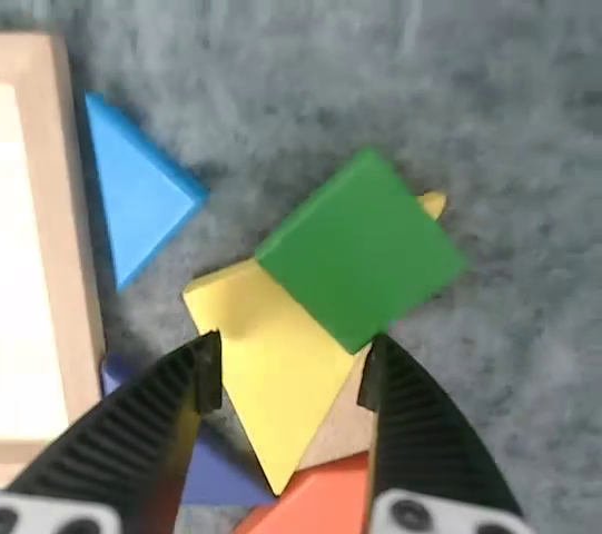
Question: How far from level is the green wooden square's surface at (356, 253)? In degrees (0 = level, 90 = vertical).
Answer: 3 degrees

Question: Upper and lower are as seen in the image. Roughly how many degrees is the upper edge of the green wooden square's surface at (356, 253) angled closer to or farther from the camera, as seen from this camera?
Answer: 19 degrees closer

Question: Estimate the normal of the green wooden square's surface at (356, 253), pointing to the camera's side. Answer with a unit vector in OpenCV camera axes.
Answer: [0.03, 0.35, -0.93]

